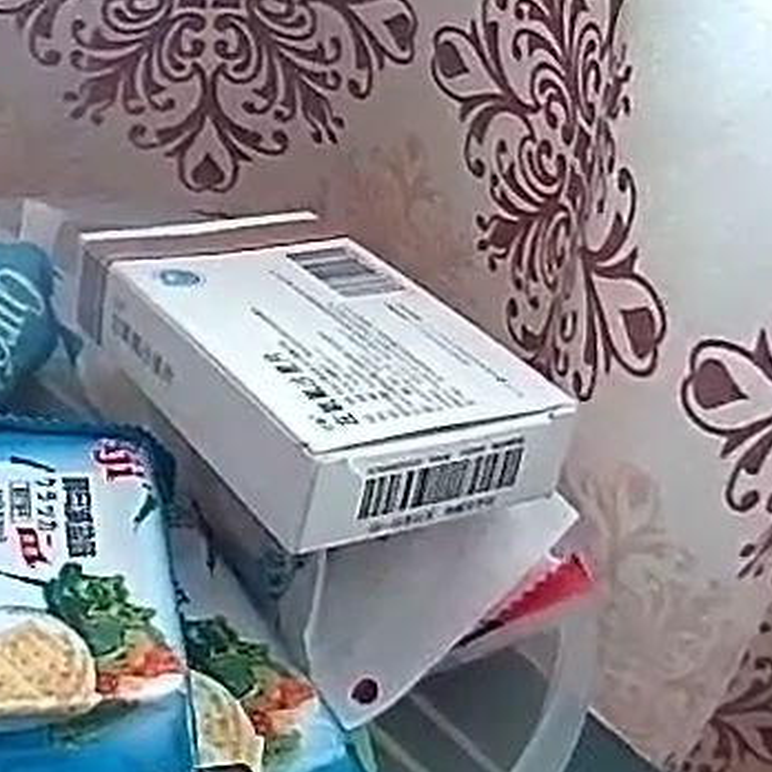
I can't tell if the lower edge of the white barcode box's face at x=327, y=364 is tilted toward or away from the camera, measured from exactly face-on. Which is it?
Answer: Toward.
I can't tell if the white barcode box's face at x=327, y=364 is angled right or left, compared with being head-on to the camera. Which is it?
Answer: Right.
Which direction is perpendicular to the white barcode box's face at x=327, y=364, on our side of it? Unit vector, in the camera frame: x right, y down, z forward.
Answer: [0.17, -0.89, -0.43]
